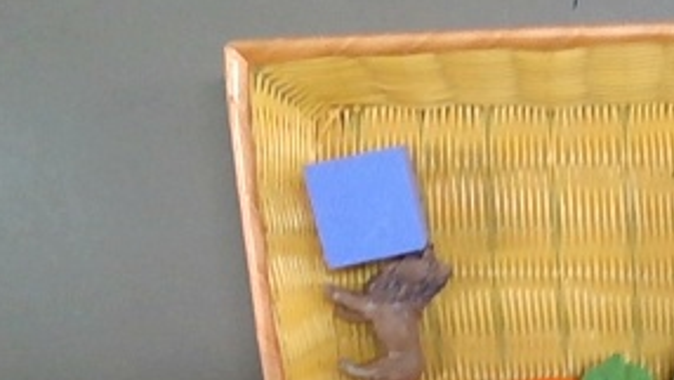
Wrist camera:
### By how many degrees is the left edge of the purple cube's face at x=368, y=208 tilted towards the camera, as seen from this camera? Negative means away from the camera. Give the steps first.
Normal (right, down, forward): (-0.17, 0.01, -0.99)
Result: -8

